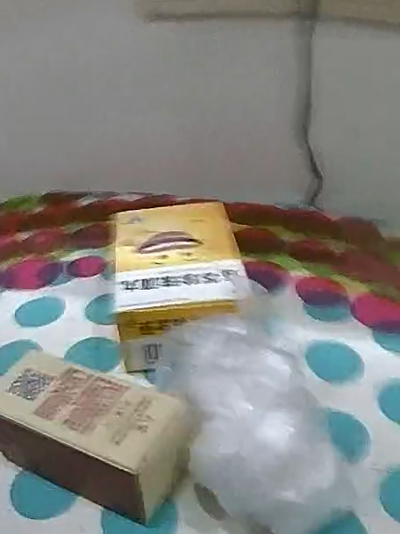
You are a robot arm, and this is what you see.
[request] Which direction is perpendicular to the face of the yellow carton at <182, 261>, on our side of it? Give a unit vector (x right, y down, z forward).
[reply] x=-0.06, y=-0.85, z=-0.52
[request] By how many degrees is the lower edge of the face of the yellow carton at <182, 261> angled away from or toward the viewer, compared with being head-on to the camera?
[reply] toward by 59 degrees
